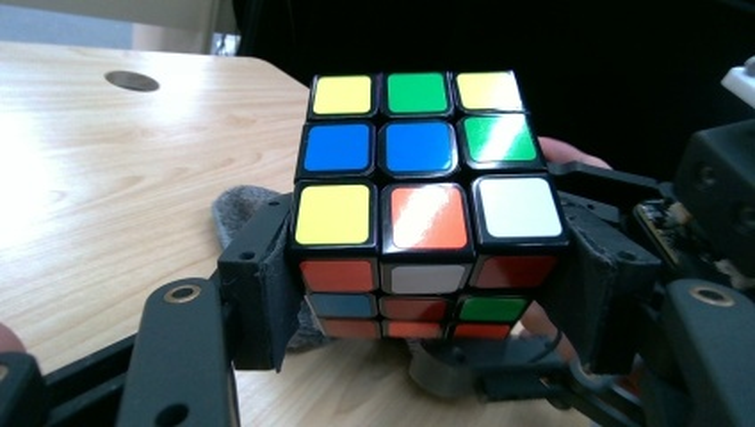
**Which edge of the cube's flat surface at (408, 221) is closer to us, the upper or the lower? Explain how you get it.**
Normal (right, down, forward): x=-0.07, y=-0.47, z=-0.88
Result: Lower

